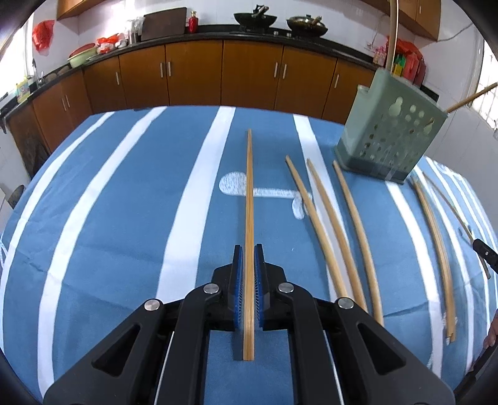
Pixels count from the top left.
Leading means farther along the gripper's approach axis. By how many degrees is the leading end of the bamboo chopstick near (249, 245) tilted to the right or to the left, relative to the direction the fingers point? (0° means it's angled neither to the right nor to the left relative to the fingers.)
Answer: Right by 1 deg
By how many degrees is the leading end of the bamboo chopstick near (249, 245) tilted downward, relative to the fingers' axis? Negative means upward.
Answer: -32
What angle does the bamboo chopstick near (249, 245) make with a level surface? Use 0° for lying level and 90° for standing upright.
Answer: 4 deg
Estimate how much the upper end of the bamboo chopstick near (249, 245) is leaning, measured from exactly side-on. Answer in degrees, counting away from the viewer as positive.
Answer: 46
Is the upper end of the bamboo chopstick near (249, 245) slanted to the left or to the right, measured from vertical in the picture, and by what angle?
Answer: 0 deg
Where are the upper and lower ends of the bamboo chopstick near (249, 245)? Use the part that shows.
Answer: (249, 129) and (248, 360)
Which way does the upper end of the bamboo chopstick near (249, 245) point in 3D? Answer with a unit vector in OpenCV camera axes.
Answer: x=0.01, y=-0.73, z=0.68
